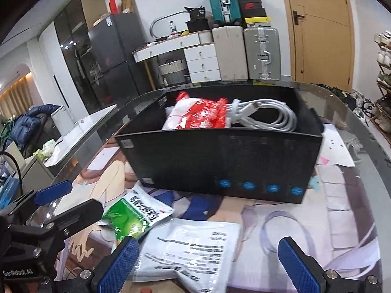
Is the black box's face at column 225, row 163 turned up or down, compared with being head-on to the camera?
Down
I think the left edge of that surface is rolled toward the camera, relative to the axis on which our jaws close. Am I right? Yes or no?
No
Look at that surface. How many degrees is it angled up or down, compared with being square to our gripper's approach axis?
38° down
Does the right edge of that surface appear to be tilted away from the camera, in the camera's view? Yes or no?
No
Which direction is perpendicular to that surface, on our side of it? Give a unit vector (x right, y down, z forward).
(-0.31, 0.59, -0.75)
